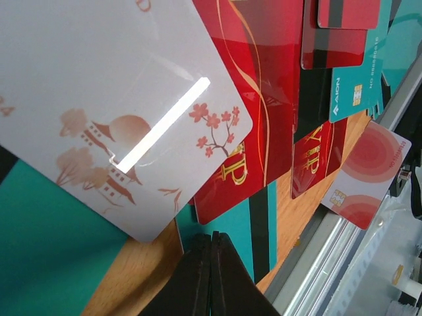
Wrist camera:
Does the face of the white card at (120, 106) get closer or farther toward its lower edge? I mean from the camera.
farther
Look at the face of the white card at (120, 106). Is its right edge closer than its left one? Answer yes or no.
no
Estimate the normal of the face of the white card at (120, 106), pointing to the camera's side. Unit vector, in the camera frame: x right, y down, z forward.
[0.61, 0.30, -0.74]
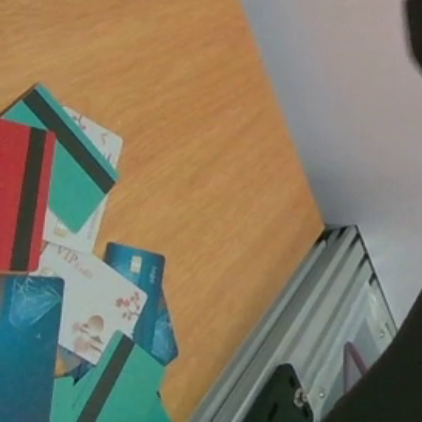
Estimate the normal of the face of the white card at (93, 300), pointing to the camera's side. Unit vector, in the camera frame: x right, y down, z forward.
[0.78, -0.17, -0.60]
